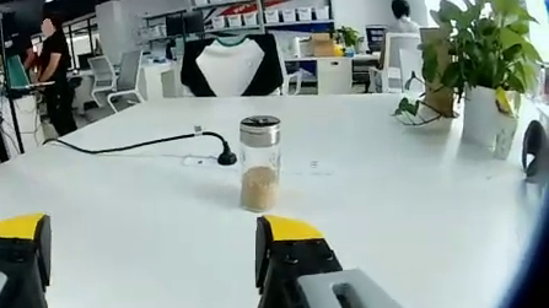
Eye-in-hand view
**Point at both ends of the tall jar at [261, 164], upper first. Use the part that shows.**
[260, 116] and [259, 211]

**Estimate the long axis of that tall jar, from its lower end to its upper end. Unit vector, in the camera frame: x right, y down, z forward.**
x=0.00, y=-0.91, z=-0.42

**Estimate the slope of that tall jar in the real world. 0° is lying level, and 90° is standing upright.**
90°

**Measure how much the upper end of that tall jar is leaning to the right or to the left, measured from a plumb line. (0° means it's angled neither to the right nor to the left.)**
0°

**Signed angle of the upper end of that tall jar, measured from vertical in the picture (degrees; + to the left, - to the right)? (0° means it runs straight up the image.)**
-1

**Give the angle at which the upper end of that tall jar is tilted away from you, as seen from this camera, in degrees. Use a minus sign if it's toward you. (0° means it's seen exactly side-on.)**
-28

